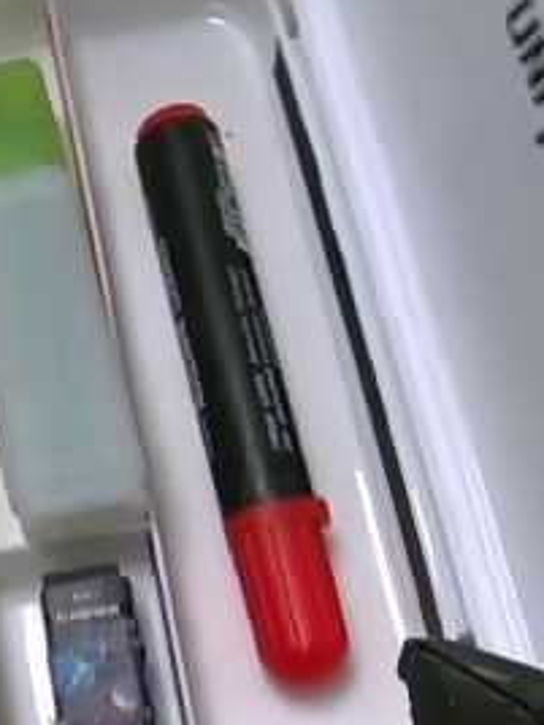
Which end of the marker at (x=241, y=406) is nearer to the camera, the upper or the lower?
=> The lower end
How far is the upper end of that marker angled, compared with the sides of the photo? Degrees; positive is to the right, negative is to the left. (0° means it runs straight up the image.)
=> -15
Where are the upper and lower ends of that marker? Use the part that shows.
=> (x=163, y=108) and (x=312, y=685)
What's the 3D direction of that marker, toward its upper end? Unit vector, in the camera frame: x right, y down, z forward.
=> [-0.25, -0.85, 0.47]
